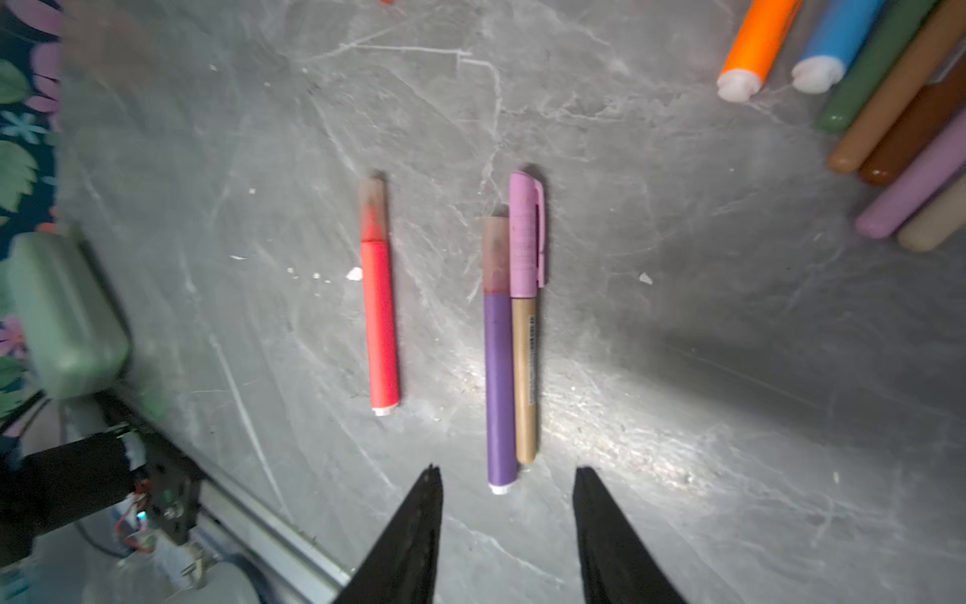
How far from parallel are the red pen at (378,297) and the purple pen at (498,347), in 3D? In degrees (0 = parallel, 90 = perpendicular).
3°.
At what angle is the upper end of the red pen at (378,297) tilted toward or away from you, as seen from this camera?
1° toward me.
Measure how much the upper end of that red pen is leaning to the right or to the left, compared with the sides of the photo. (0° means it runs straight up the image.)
4° to the left.
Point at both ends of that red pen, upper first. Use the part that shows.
(371,178) and (386,415)
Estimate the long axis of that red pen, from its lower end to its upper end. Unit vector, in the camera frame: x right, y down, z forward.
(-0.06, -1.00, -0.04)
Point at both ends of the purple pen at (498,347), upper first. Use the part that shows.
(496,217) and (502,494)
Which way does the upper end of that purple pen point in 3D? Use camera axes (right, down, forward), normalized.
(-0.03, -1.00, -0.06)
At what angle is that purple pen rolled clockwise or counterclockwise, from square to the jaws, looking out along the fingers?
1° counterclockwise.
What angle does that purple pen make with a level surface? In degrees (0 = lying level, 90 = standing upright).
0°.
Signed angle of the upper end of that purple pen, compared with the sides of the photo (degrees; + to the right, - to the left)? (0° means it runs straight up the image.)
-1
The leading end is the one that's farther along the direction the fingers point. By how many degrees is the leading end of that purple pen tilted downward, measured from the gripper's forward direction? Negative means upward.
-65
